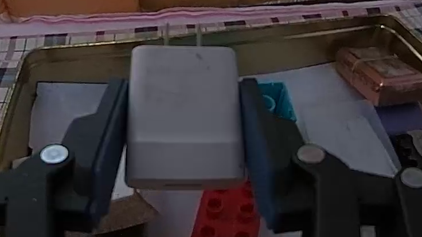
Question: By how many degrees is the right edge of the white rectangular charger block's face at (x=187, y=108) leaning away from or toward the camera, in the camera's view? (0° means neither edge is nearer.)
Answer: 2 degrees away

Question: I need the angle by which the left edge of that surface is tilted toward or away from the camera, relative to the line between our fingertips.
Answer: 1 degree toward

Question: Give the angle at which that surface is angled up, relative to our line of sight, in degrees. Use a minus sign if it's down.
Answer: 23

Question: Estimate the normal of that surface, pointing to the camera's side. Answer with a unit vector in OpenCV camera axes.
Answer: (0.10, -0.37, -0.92)

